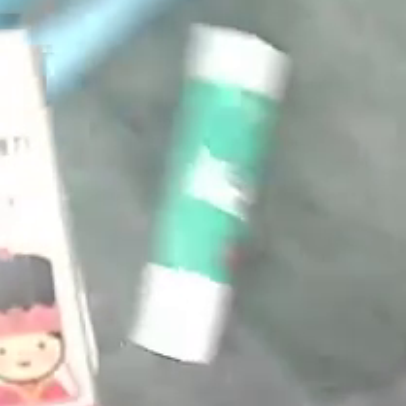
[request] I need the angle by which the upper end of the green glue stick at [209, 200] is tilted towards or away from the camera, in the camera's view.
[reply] Towards the camera by 1 degree
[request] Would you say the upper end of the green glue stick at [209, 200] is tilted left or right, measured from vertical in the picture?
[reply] Right
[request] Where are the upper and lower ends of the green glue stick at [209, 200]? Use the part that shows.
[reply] [249, 32] and [171, 358]
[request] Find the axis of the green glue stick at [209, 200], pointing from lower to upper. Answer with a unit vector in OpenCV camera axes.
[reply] [0.23, -0.97, -0.02]
